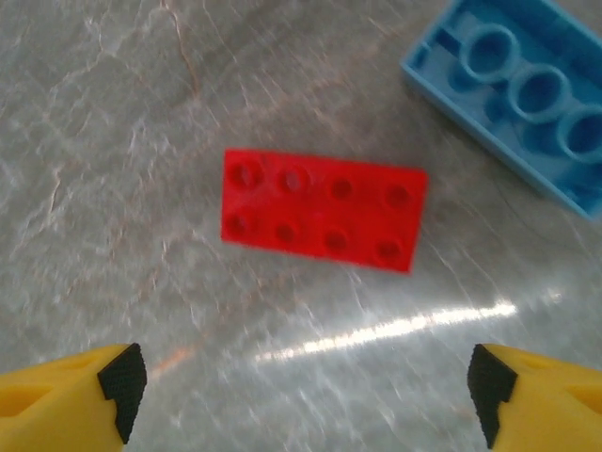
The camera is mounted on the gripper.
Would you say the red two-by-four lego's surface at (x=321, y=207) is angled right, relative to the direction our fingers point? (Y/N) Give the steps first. Normal (right, down, forward): (-0.26, 0.23, -0.94)
Fingers: (0.01, -0.45, 0.90)
Result: N
